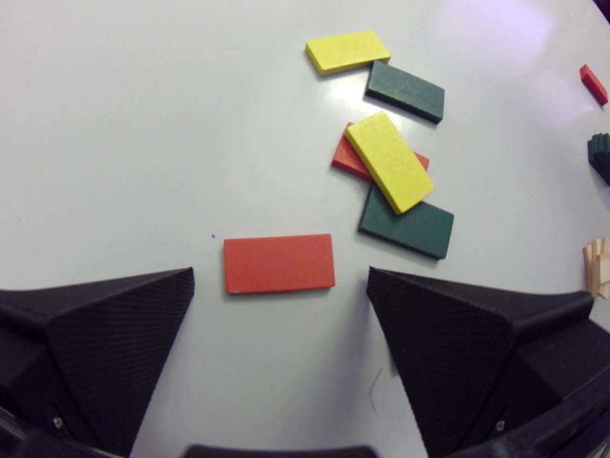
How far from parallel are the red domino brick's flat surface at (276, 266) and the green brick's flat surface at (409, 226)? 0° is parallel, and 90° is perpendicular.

3°

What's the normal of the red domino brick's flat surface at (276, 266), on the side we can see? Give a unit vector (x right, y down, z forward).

(0.11, -0.17, -0.98)

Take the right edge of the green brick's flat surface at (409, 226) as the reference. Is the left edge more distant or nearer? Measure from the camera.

nearer

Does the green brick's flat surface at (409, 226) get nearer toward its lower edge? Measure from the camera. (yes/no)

yes

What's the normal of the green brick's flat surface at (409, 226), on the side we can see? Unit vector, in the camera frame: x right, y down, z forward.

(0.13, -0.13, -0.98)

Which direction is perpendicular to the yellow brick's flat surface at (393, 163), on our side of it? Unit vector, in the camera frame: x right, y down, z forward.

(0.14, -0.14, -0.98)

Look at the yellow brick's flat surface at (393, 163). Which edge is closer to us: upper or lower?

the lower edge

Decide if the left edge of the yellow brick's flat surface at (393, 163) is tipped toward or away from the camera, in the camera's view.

toward the camera

